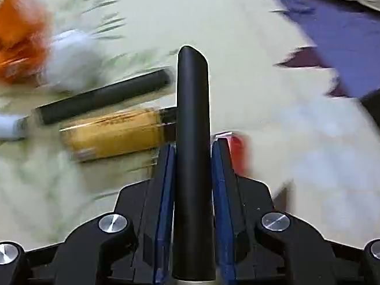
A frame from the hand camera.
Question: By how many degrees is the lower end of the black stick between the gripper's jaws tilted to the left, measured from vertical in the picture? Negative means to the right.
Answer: -1

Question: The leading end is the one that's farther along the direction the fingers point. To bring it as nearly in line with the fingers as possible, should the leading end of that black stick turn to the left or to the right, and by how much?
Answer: turn it 1 deg right

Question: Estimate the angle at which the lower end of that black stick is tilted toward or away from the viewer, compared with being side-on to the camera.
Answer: 27 deg toward

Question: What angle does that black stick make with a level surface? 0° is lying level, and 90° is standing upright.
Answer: 9 deg

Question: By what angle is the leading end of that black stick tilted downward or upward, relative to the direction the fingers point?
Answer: 35 deg up

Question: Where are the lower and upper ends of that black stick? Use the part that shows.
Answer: (195, 281) and (192, 45)

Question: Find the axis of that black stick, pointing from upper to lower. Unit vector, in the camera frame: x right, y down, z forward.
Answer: x=0.01, y=0.89, z=-0.46

